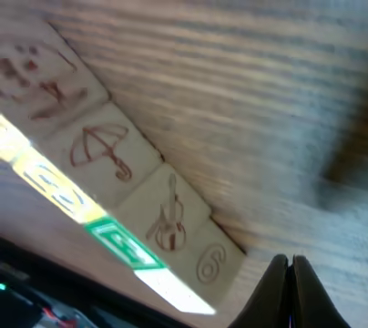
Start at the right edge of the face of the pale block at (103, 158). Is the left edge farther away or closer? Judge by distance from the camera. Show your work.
Normal (right, down, forward): (0.54, -0.20, -0.82)
Result: Closer
